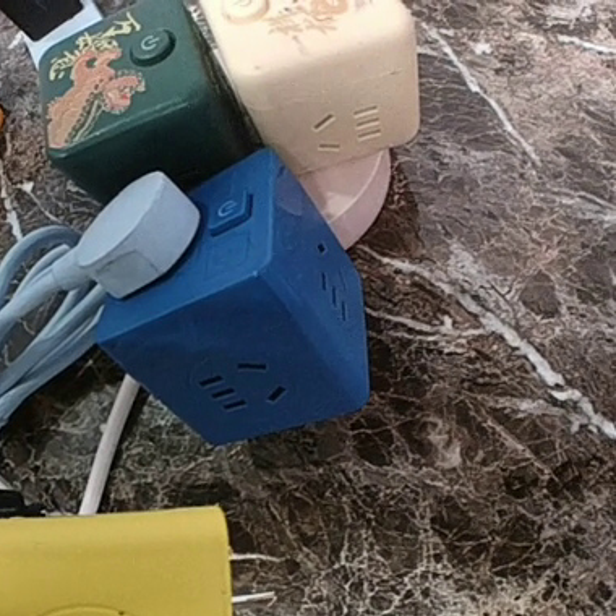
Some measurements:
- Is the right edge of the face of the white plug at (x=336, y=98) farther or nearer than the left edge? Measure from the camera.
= Farther
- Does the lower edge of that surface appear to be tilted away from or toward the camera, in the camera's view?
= Away from the camera
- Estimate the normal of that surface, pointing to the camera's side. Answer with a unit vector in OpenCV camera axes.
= x=0.25, y=0.86, z=-0.44
